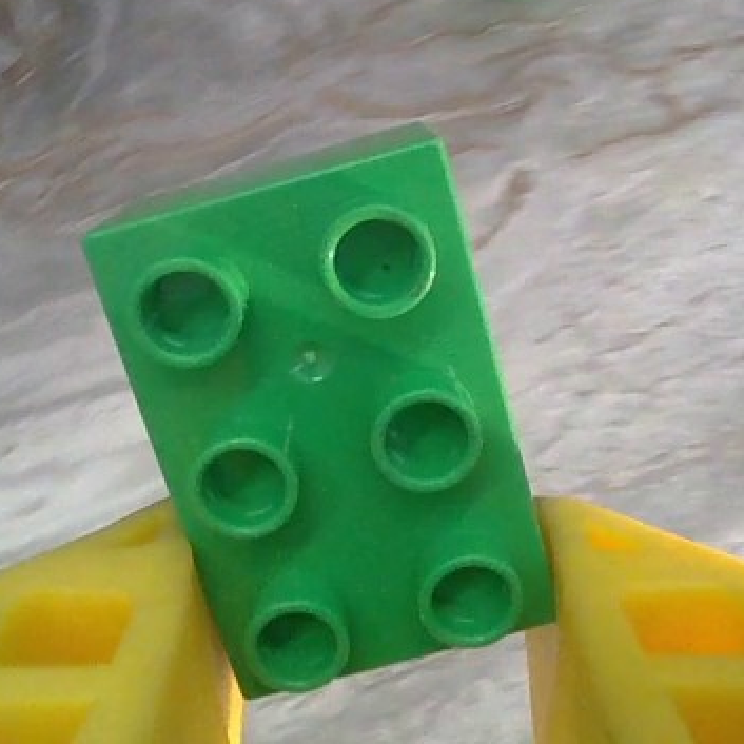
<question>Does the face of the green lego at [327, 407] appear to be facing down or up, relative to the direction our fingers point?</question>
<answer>up</answer>
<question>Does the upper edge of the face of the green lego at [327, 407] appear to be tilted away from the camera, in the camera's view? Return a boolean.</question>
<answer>false</answer>
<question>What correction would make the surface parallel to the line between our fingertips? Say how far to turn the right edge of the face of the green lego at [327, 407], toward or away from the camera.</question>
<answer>turn it 3 deg toward the camera</answer>
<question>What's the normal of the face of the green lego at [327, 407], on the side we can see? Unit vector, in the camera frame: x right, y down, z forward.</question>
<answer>(0.04, 0.28, -0.96)</answer>
